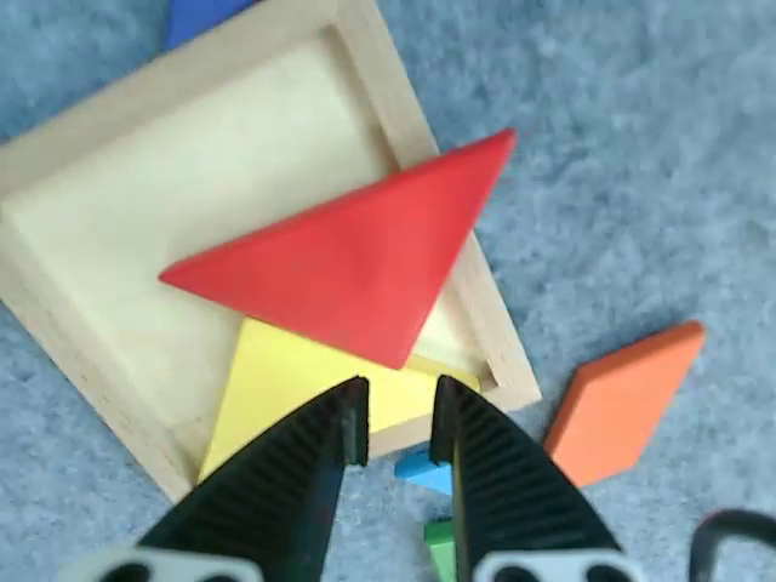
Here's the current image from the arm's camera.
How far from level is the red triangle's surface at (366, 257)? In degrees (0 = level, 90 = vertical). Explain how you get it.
Normal (right, down, forward): x=-0.03, y=0.45, z=-0.89
Up: x=-0.05, y=0.43, z=-0.90
Result: 2°

